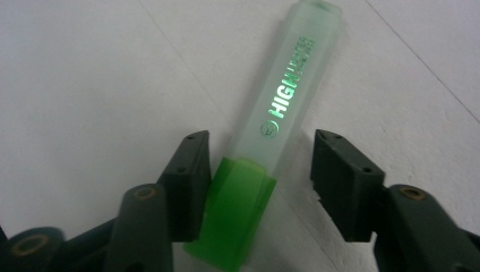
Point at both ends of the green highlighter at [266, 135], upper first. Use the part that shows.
[325, 2] and [209, 263]

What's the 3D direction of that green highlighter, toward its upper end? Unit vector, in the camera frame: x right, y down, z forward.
x=0.42, y=-0.89, z=0.19

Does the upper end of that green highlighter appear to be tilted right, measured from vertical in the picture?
Yes

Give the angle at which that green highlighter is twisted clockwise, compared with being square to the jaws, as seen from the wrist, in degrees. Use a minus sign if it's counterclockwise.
27

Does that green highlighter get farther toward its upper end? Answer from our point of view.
Yes

